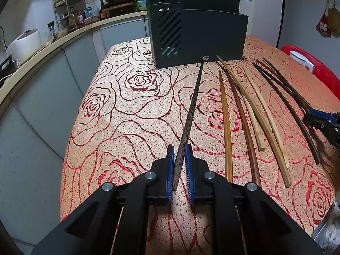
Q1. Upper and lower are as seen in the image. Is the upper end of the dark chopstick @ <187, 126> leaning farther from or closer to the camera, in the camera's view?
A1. Farther.

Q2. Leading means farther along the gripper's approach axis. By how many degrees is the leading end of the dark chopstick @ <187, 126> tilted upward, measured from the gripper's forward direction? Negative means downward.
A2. 31

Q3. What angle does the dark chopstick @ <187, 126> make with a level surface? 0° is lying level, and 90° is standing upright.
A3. 1°.

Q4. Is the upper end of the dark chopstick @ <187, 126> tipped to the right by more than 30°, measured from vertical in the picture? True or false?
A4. False.

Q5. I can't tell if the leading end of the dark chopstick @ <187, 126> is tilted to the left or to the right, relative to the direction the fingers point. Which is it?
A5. Right.

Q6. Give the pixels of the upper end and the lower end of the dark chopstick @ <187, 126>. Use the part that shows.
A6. <202, 62> and <171, 190>

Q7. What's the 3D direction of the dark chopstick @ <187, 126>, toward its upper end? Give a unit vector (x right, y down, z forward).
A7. x=0.27, y=-0.76, z=0.60

